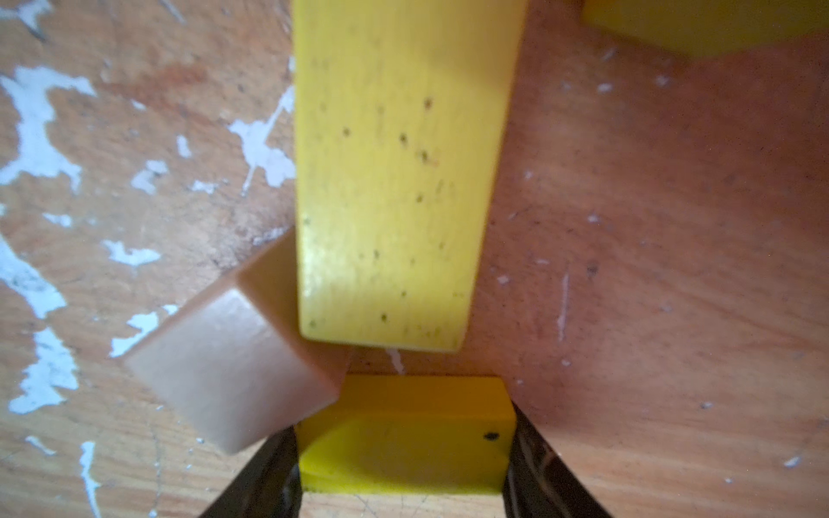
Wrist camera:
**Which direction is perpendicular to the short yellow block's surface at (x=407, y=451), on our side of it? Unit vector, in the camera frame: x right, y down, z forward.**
x=0.02, y=0.30, z=-0.95

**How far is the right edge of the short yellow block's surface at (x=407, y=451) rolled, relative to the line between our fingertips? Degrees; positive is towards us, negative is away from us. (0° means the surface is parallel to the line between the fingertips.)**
0

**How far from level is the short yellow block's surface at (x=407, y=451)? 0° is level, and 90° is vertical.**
4°.

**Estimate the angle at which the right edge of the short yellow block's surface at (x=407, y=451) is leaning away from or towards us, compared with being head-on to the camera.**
0°.

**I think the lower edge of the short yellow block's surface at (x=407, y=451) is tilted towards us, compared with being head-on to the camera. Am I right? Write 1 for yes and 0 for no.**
0

